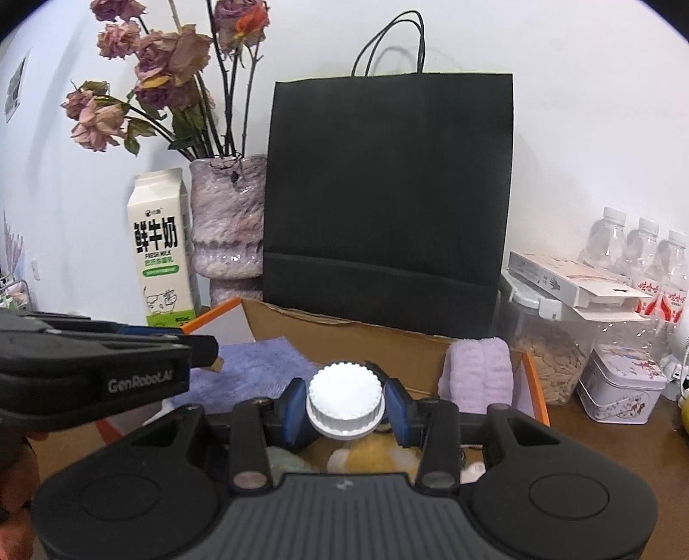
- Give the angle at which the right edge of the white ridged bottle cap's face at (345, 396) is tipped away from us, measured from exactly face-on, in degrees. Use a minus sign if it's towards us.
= -1
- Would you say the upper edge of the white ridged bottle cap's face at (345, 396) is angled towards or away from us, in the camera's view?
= Away.
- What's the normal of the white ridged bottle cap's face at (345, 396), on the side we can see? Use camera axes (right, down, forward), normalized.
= x=-0.01, y=-0.85, z=-0.53
